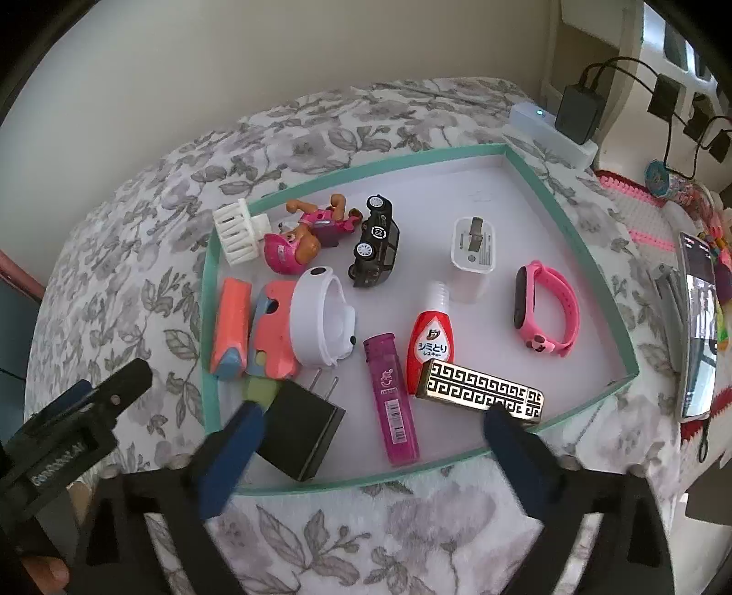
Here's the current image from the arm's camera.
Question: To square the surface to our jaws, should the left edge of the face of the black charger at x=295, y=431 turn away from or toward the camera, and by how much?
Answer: Turn it toward the camera by 5 deg

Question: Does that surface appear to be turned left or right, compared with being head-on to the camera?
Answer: Left

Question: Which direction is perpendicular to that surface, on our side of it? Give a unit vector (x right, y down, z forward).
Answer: x=-0.10, y=-0.46, z=-0.88

